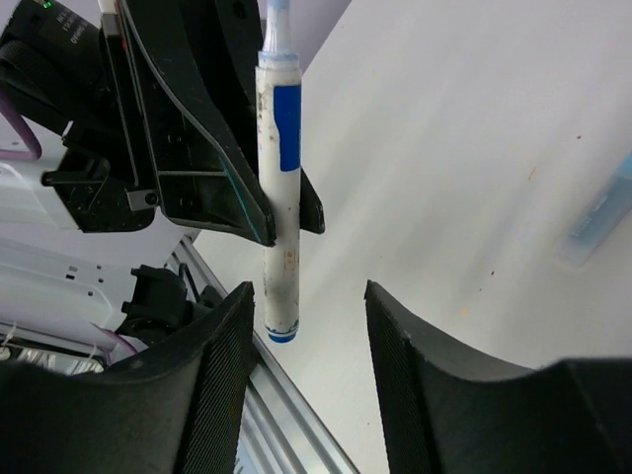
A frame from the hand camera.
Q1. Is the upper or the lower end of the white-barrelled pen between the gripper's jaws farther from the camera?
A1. Lower.

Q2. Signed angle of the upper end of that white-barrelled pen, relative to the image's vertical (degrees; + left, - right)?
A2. 2

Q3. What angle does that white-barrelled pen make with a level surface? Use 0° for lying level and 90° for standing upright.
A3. 40°.

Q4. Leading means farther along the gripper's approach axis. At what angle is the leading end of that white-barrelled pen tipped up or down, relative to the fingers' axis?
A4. Up by 68°.

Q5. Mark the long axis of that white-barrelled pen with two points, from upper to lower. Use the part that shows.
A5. 275,0 and 286,342

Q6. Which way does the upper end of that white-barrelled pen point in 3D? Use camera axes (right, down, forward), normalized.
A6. x=0.01, y=-0.89, z=-0.46

